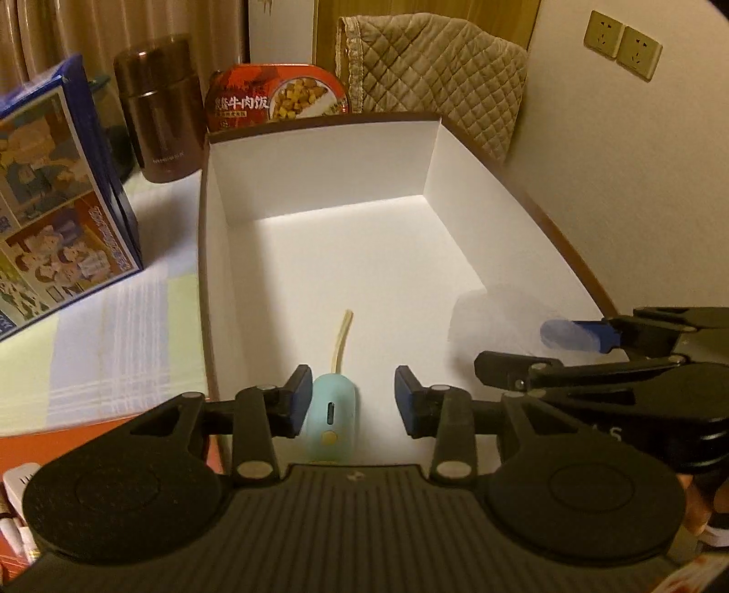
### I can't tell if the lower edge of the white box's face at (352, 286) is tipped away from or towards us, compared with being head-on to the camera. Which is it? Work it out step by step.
Normal (right, down, forward): (0.10, -0.57, -0.81)
Result: Towards

